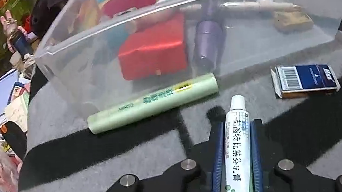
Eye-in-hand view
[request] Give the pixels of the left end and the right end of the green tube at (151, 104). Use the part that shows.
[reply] (88, 128) and (216, 80)
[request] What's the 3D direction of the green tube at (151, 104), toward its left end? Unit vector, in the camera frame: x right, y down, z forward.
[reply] x=-0.93, y=0.35, z=0.08
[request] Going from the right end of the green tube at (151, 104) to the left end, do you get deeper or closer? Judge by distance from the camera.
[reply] deeper
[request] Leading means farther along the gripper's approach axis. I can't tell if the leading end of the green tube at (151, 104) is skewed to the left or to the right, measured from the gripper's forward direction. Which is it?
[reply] right
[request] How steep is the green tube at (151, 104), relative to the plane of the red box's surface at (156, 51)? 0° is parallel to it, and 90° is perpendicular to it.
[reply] 0°
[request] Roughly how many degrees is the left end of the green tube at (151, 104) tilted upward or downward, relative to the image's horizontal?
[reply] down by 21°
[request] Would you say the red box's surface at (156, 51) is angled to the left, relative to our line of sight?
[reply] no
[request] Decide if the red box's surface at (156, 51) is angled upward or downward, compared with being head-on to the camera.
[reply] down
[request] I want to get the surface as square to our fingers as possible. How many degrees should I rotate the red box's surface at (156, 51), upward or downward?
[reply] turn it up by 33°
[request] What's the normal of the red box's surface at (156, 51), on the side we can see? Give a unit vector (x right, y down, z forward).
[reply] x=0.22, y=0.74, z=-0.63
